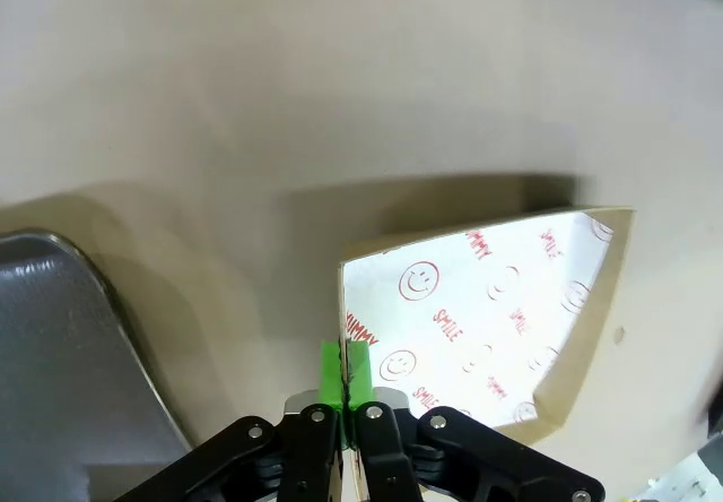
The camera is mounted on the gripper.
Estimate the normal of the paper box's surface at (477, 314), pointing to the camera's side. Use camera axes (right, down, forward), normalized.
(0.17, 0.41, -0.90)
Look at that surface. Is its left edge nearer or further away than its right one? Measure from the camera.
Nearer
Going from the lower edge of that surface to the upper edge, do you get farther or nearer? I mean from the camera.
Nearer
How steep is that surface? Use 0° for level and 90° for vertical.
2°
